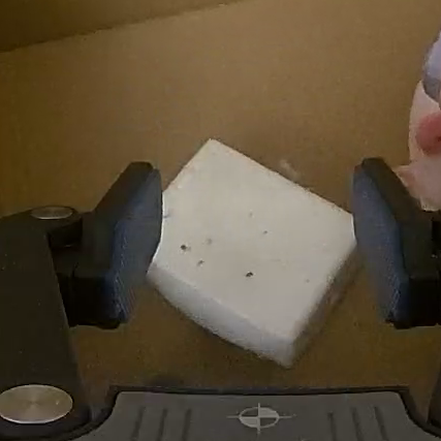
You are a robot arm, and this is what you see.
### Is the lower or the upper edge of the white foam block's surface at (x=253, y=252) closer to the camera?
lower

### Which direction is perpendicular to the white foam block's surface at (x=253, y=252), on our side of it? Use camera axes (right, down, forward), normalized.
(-0.08, -0.36, -0.93)

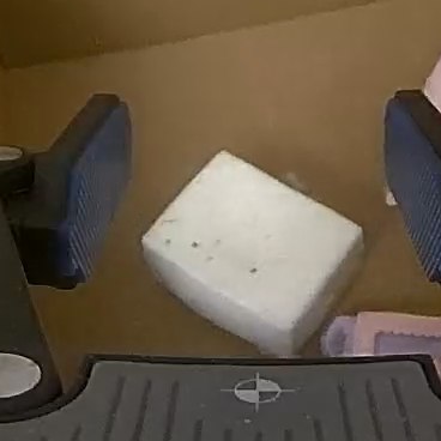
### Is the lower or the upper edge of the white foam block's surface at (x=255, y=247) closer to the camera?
lower

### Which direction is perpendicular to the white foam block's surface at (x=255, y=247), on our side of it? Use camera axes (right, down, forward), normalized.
(-0.07, -0.43, -0.90)

